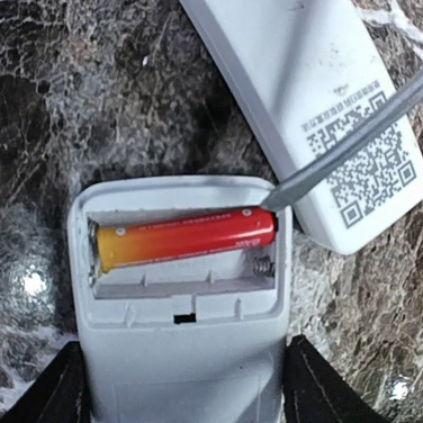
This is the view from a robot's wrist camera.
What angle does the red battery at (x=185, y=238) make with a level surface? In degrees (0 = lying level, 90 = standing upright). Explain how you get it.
Ends: right (x=275, y=222); left (x=93, y=251)
Axis, left to right (right, down, forward): x=0.98, y=-0.16, z=0.13
Up: x=0.20, y=0.18, z=-0.96
Result: 2 degrees

